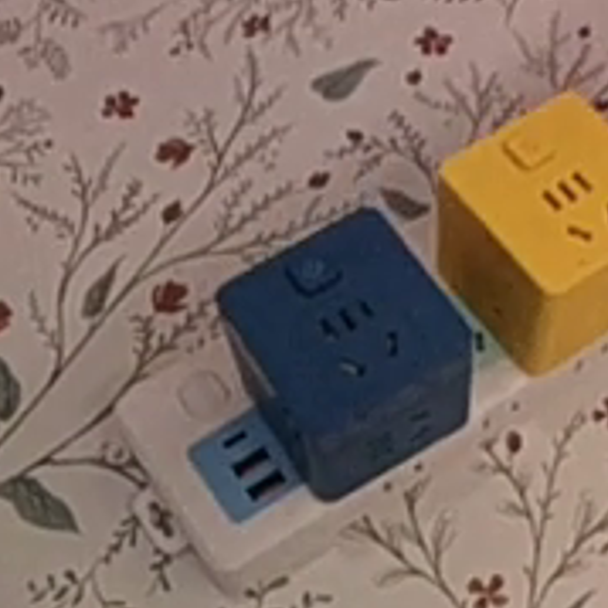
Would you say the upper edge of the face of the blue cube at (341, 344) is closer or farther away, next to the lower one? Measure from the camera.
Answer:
farther away
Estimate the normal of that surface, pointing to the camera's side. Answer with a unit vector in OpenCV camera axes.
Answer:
[-0.09, -0.46, -0.88]
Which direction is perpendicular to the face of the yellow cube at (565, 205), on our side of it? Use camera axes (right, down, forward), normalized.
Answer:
[-0.07, -0.47, -0.88]
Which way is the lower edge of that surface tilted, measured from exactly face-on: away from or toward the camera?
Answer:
toward
